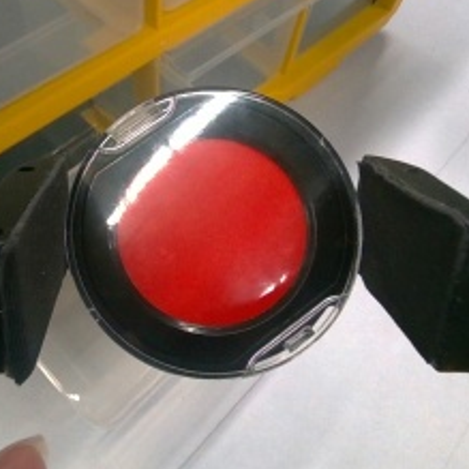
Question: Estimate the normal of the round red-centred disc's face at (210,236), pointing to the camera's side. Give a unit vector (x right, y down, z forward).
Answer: [0.13, -0.17, -0.98]

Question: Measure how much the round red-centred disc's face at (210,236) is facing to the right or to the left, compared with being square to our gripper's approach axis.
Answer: 1° to the right

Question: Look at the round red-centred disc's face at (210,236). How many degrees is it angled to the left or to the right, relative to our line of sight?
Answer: 5° to the right

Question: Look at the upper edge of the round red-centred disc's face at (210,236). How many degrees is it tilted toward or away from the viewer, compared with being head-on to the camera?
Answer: 9° away from the viewer

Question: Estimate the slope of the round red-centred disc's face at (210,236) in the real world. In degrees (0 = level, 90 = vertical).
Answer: 20°

